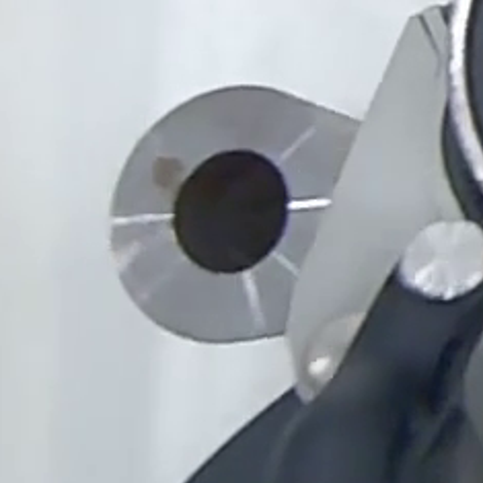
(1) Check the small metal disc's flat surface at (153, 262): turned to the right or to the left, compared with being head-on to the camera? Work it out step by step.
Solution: Normal (right, down, forward): (-0.48, -0.06, -0.87)
Result: to the left
